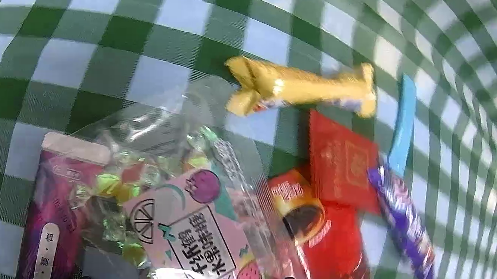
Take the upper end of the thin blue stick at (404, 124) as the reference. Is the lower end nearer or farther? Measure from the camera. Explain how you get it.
Ends: lower (395, 173); upper (409, 75)
Axis, upper to lower (right, down, forward): (-0.38, 0.86, -0.34)
Result: nearer
